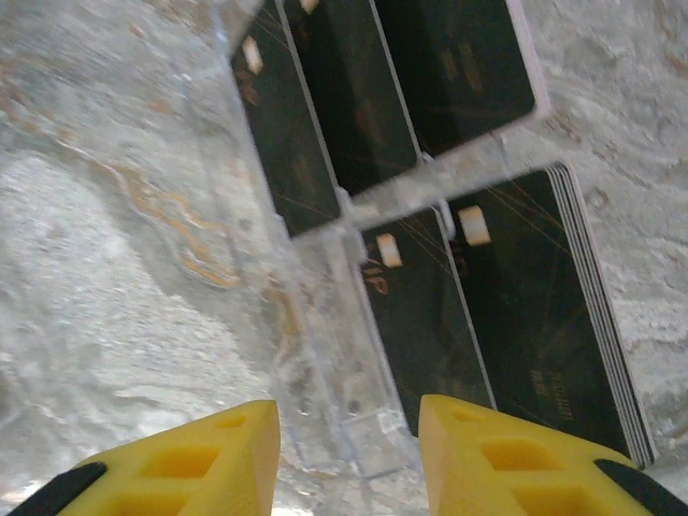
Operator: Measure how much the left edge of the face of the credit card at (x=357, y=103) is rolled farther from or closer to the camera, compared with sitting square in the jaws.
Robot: farther from the camera by 43°
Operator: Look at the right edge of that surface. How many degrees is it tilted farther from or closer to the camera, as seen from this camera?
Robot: closer to the camera by 41°
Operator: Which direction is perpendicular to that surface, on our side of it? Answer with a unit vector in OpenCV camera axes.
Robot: [-0.68, 0.20, -0.70]
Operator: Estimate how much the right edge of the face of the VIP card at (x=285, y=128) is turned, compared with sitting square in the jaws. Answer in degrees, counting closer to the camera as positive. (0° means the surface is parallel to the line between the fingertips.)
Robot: 46
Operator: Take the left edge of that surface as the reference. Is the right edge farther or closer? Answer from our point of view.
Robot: closer
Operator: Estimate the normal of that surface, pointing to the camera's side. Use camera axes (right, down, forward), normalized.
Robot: [-0.72, 0.23, -0.65]
